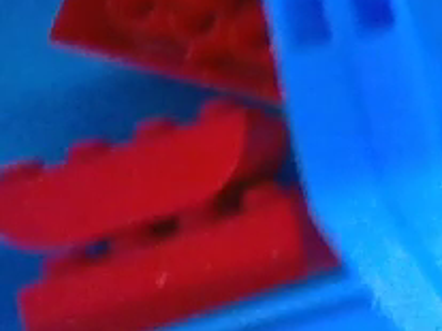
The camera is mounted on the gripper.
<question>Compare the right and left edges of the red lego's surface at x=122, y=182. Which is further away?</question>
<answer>The left edge</answer>
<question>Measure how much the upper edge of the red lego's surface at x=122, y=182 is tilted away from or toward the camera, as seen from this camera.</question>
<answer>Away from the camera by 1°</answer>
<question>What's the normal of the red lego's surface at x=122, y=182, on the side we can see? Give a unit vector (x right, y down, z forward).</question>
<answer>(-0.38, -0.03, -0.93)</answer>
